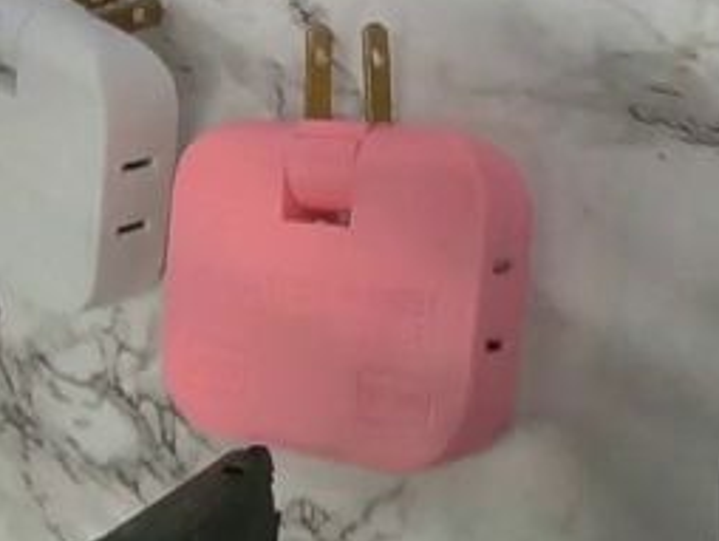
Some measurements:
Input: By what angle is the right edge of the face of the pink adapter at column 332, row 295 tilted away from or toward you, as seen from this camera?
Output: Toward me by 36 deg.
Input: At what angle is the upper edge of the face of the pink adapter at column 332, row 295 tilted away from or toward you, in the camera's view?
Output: 0 deg.
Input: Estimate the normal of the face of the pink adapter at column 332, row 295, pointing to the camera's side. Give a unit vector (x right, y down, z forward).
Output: x=-0.57, y=-0.02, z=-0.82
